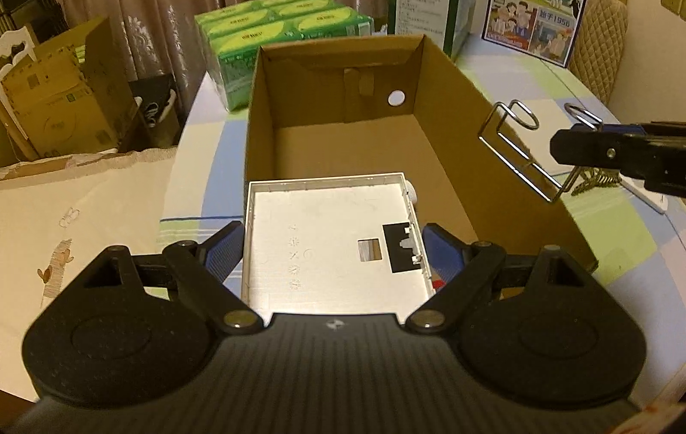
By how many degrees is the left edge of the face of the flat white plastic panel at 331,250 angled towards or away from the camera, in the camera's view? 4 deg away.
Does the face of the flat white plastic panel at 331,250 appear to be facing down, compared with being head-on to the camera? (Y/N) N
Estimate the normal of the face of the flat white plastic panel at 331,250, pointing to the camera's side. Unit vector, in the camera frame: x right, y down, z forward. x=-0.03, y=-0.50, z=-0.86
